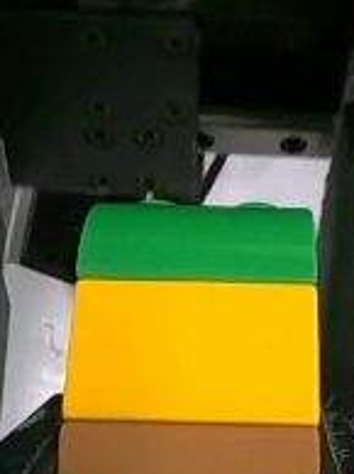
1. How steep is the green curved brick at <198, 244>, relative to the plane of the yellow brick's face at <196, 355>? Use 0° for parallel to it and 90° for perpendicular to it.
1 degree
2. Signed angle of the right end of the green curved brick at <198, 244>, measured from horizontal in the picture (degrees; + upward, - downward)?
-2
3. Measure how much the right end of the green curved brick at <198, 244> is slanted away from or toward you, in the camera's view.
4 degrees toward
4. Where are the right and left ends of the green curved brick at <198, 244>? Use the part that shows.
<316, 248> and <79, 240>
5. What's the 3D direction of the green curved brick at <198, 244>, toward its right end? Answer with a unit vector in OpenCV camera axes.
(1.00, 0.03, -0.08)
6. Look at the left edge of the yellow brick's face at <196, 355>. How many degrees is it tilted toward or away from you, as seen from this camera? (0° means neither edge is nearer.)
2 degrees away
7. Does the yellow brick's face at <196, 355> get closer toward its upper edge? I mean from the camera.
no
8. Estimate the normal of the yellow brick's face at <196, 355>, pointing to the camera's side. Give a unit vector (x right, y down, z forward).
(-0.05, -0.52, -0.85)
